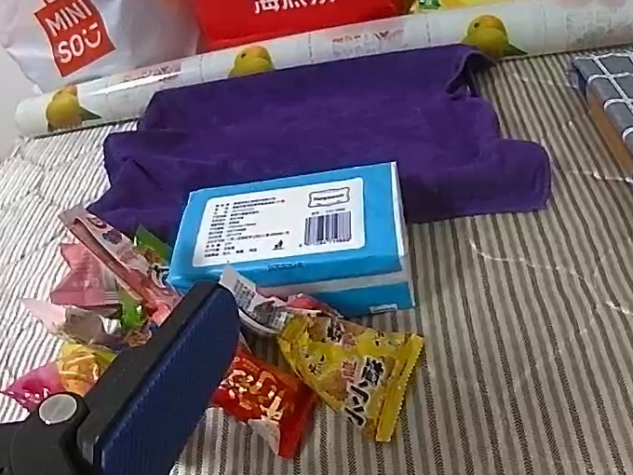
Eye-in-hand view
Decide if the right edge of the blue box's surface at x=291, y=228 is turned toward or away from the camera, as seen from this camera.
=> Toward the camera
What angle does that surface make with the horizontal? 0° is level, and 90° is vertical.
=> 1°
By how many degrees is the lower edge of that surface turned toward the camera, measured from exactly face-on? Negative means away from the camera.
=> 45
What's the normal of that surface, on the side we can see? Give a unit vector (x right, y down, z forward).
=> x=-0.24, y=-0.67, z=-0.70
